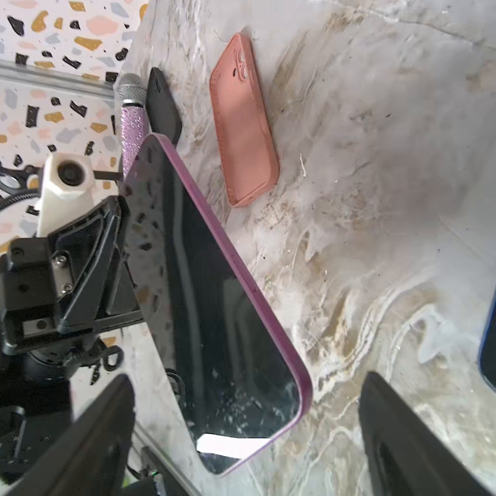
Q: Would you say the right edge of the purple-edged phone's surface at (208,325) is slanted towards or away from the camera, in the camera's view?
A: Towards.
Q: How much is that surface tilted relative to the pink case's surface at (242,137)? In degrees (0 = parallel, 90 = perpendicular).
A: 13 deg.
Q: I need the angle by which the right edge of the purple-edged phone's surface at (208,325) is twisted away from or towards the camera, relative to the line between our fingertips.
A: Towards by 45 deg.
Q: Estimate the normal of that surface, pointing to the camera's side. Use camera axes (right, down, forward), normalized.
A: x=-0.70, y=0.08, z=-0.71
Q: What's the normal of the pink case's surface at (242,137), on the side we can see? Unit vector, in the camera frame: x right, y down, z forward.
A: x=-0.84, y=0.06, z=-0.54
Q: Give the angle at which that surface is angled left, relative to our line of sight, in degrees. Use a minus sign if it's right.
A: 59
